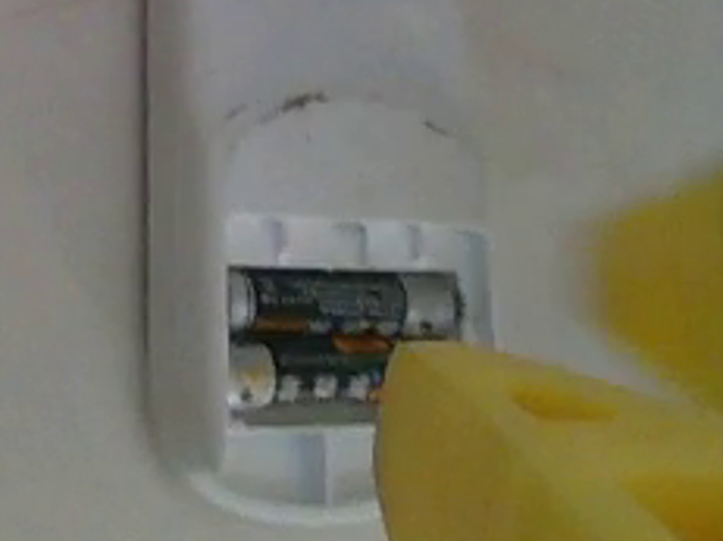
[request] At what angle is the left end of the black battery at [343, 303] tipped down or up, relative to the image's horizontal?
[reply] 2° up
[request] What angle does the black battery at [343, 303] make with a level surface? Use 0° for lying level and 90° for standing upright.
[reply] 0°
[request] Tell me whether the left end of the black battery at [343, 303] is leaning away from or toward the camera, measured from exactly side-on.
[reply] toward the camera
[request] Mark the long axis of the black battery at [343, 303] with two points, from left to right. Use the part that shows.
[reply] [229, 299] and [462, 306]
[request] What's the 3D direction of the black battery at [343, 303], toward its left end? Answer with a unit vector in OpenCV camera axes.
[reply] x=-0.75, y=-0.01, z=-0.66
